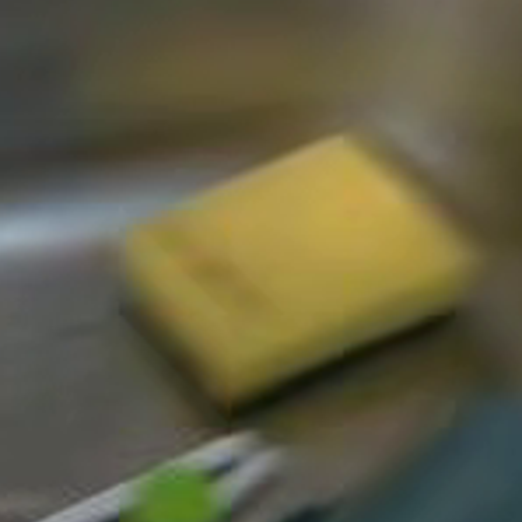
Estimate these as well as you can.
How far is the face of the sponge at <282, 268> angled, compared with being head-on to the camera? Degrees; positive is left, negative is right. -6
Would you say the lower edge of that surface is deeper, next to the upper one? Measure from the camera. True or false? false
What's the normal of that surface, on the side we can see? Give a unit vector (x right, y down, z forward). [0.07, -0.59, -0.80]
